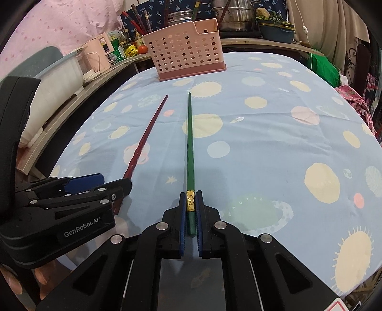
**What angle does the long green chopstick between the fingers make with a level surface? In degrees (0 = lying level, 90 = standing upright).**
2 degrees

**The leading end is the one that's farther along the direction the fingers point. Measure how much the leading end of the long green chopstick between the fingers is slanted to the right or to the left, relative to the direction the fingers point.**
Left by 1 degree

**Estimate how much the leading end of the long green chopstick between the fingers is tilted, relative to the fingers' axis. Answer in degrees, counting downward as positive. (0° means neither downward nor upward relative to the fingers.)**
-34

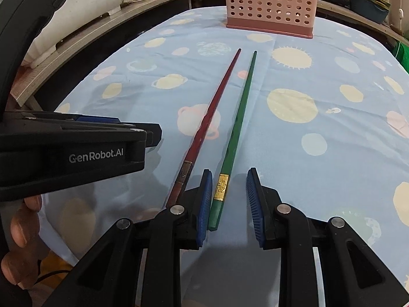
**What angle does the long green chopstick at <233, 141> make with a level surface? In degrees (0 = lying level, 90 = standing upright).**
1 degree

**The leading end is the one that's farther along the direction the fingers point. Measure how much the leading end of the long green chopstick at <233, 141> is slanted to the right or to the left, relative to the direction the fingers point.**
Right by 15 degrees

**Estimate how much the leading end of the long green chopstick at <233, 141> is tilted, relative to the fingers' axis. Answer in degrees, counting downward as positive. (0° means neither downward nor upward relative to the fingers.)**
-35

